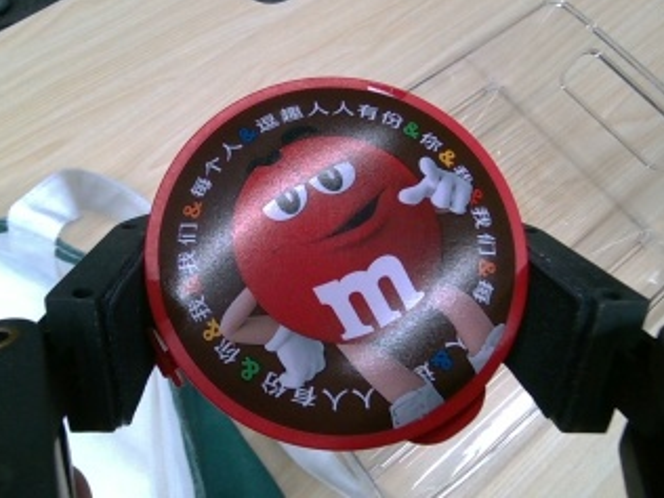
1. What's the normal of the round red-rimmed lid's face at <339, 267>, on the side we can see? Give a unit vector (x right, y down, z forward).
[0.10, -0.21, -0.97]
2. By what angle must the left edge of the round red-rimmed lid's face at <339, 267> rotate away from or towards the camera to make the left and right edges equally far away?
turn it away from the camera by 6°
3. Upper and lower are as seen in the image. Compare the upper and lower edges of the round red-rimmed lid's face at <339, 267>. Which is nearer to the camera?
the lower edge
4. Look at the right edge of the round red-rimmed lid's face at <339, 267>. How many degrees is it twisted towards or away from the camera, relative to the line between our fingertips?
away from the camera by 1°
